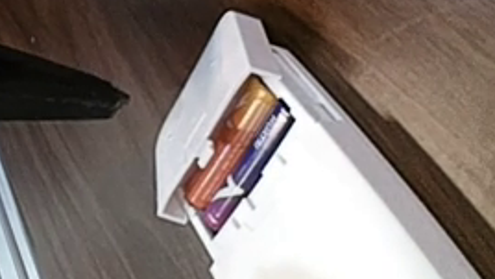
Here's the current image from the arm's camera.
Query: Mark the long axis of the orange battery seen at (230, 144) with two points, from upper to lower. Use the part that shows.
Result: (266, 82) and (191, 205)
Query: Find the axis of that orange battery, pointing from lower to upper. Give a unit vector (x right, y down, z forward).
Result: [0.46, -0.74, -0.48]
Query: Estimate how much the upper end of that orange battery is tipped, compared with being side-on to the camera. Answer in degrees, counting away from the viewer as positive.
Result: -30
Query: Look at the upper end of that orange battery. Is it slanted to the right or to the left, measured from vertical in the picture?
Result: Right
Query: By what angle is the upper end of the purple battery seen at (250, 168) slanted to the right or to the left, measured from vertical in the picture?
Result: Right by 34°
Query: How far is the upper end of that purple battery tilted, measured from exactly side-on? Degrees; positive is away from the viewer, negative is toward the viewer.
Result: -32
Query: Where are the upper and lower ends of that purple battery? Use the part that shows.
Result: (289, 106) and (208, 228)
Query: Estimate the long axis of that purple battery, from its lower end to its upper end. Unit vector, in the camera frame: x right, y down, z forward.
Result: [0.46, -0.74, -0.49]
